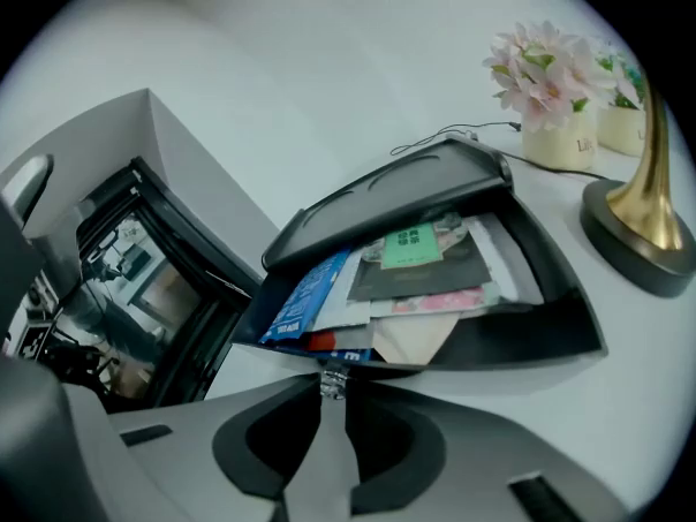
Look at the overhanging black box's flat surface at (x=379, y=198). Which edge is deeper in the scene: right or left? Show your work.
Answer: Normal (right, down, forward): [-0.52, -0.69, -0.51]
Result: the left edge
